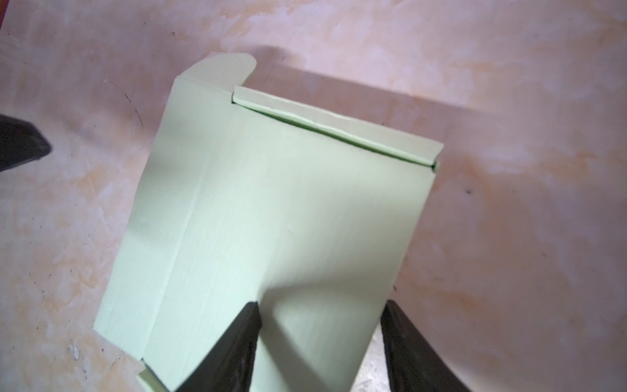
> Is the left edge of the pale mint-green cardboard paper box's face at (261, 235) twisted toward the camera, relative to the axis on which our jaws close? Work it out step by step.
Normal (right, down, forward): (-0.33, -0.07, -0.94)
Line between the fingertips: (1.00, 0.00, -0.01)
Result: no
